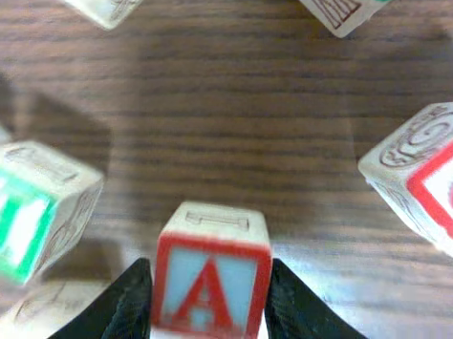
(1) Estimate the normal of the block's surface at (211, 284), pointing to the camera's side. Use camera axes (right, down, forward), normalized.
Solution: [0.00, 0.04, -1.00]
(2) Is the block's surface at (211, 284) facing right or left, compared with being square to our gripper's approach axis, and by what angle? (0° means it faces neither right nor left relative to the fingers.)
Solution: 4° left
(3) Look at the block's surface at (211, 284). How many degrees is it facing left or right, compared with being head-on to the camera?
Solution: 3° left
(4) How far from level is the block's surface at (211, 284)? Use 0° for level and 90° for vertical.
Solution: 7°
